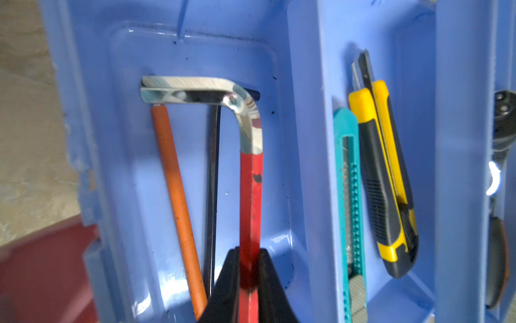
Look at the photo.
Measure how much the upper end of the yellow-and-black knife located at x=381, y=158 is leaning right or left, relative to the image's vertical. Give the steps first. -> Ends: upper x=359, y=52; lower x=407, y=280
Result: 12° left.
